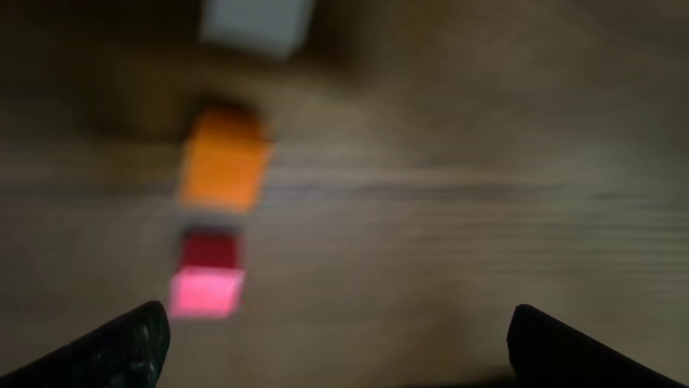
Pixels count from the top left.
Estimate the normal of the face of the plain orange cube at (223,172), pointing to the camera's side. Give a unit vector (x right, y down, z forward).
x=0.20, y=0.49, z=-0.85

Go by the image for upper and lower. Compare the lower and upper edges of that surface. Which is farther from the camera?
lower

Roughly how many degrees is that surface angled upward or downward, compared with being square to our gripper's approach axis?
4 deg down

